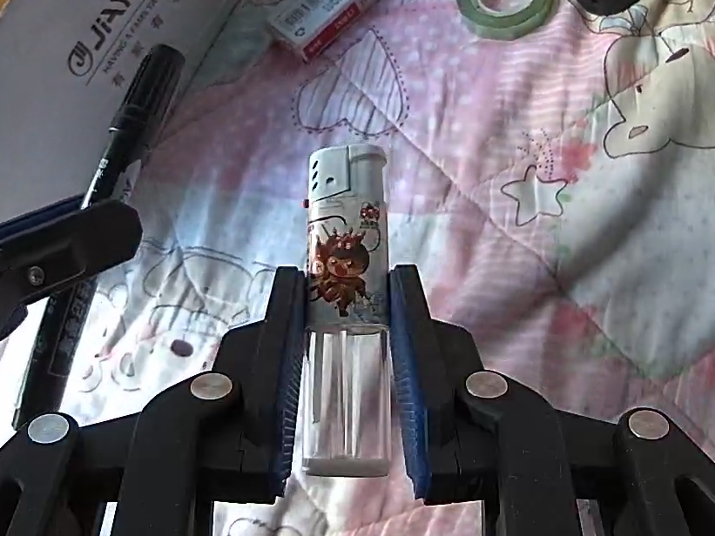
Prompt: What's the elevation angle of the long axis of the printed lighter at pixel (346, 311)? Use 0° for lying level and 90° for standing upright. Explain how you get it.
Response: Ends: upper (347, 144); lower (345, 475)
Axis, lower to upper (right, down, forward): [0.00, -0.97, 0.26]
Up: [-0.35, -0.31, -0.88]
Result: 4 degrees

